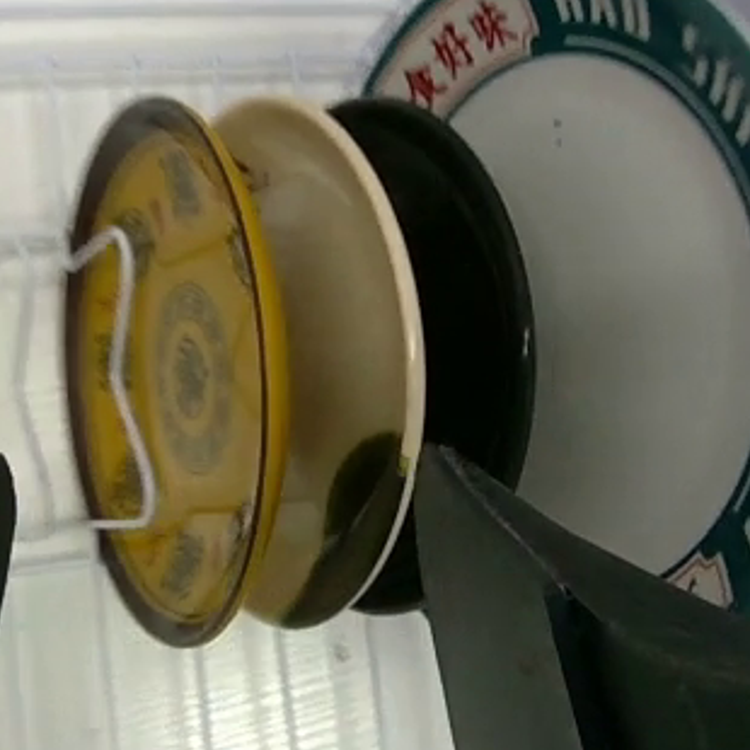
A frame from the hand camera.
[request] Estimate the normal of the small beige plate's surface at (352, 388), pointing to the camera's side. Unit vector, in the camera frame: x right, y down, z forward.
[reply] [-0.72, 0.02, -0.69]
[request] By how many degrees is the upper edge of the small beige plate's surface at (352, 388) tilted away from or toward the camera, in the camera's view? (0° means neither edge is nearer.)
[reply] 3° toward.
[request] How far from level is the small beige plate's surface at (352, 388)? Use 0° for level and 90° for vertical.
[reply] 67°.
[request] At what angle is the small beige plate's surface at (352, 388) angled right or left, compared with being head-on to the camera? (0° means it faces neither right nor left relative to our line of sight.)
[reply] 47° left.
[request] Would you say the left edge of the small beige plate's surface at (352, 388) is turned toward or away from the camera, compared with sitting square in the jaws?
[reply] Away.
